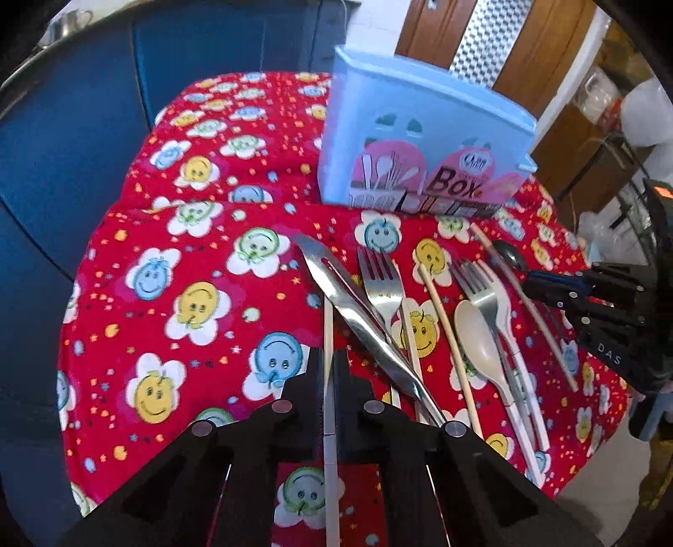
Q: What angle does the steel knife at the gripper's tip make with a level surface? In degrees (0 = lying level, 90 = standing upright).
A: 0°.
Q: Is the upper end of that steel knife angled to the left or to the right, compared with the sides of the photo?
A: Left.
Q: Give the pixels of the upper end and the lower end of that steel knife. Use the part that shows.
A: (x=296, y=232) and (x=440, y=426)
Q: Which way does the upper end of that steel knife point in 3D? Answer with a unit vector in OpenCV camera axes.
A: (-0.58, -0.76, 0.30)
